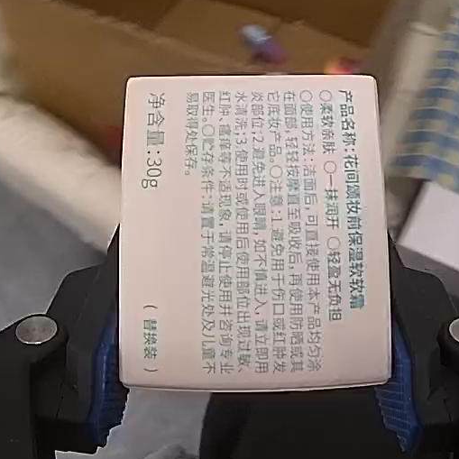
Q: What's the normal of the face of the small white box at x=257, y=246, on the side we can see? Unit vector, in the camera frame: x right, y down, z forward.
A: [-0.03, -0.10, -0.99]
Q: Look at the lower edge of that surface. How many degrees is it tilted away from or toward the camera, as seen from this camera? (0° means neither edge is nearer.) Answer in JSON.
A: {"direction": "toward", "degrees": 4}
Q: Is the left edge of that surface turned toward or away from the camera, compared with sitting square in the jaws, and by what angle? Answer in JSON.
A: {"direction": "away", "degrees": 1}
